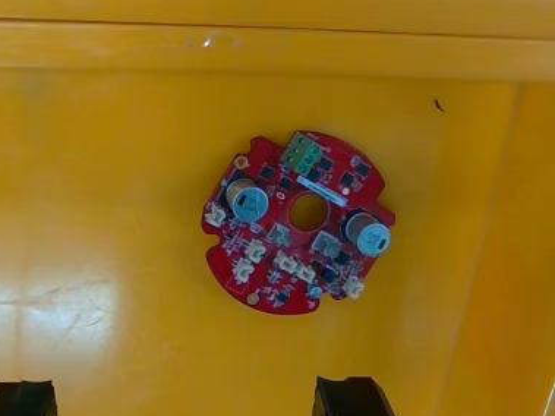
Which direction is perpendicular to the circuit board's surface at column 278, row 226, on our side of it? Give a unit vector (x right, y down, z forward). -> [0.30, 0.36, -0.88]
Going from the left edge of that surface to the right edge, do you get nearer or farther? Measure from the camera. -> Farther
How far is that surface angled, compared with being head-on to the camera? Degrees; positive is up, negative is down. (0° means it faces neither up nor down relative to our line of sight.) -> -24
